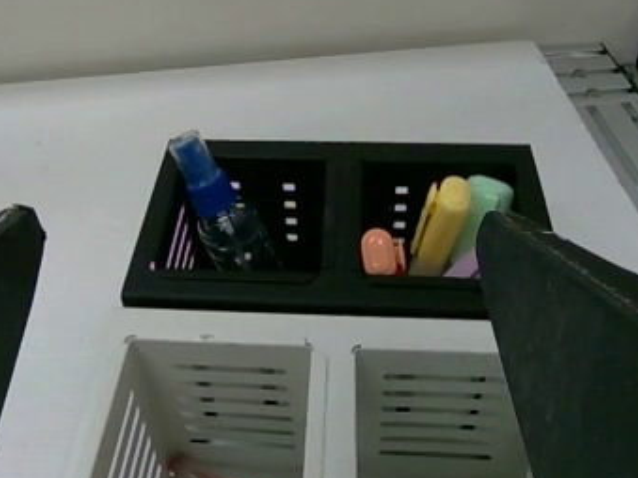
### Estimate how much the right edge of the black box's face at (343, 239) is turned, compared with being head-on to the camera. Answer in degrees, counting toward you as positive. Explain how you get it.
Normal (right, down, forward): x=-0.02, y=-0.68, z=-0.73
Result: 0

